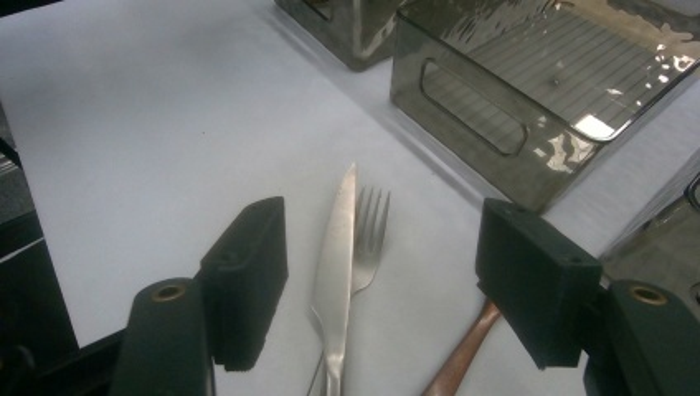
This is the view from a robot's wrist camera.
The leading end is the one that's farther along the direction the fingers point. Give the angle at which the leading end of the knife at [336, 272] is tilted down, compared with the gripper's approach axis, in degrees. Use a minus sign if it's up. -43
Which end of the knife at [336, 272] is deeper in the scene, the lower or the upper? the upper end
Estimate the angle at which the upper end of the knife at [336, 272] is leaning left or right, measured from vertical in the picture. right by 5 degrees
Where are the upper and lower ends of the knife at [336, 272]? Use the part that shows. [346, 163] and [326, 395]
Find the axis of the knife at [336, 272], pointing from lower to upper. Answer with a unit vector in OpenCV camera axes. (0.06, -0.88, 0.48)
